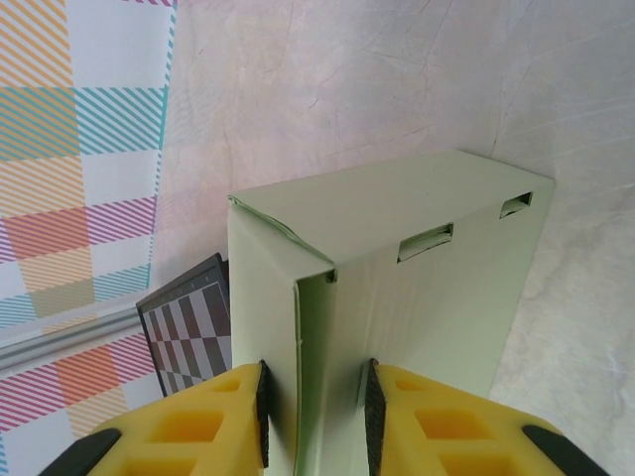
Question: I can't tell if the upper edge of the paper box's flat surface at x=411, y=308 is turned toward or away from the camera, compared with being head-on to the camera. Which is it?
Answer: toward

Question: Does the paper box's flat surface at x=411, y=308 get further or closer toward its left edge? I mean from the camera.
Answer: closer

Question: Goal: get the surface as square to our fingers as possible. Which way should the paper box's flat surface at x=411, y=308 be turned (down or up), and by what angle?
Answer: turn it 1° up

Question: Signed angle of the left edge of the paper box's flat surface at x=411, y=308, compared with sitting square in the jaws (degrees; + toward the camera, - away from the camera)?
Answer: 40

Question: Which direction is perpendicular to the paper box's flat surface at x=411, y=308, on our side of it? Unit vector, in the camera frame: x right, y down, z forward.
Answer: [0.64, 0.34, -0.69]

